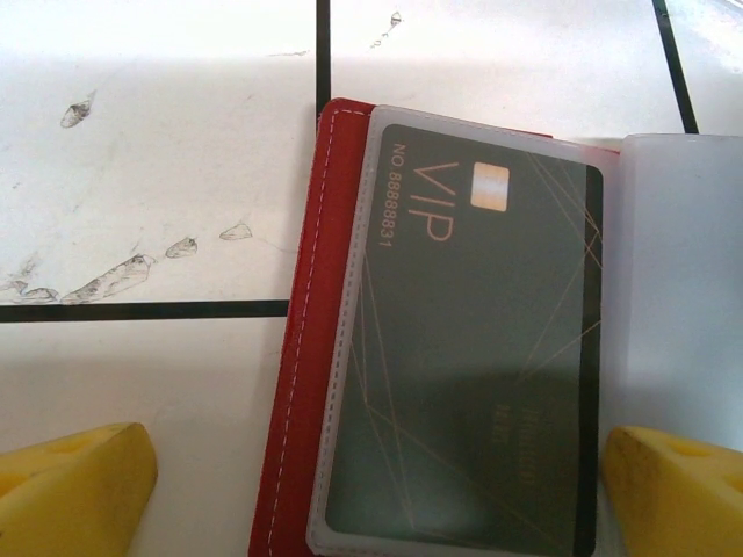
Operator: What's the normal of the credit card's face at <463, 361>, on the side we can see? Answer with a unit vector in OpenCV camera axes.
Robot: [0.09, -0.26, -0.96]
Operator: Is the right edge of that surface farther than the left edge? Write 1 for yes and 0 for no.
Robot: 1
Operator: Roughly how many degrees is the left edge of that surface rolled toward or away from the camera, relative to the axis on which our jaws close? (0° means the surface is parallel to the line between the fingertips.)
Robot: 5° toward
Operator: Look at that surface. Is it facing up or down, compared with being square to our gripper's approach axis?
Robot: up
